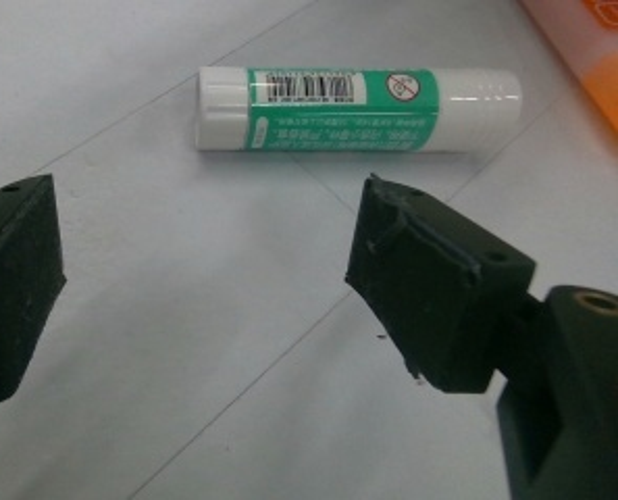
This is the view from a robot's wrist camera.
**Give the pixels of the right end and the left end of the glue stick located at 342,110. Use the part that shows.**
519,113 and 197,108

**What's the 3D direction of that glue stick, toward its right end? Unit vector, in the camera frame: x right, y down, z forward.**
(0.95, 0.00, 0.30)

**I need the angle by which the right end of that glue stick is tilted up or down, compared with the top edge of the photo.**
Down by 1°.

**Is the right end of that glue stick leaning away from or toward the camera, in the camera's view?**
Away.

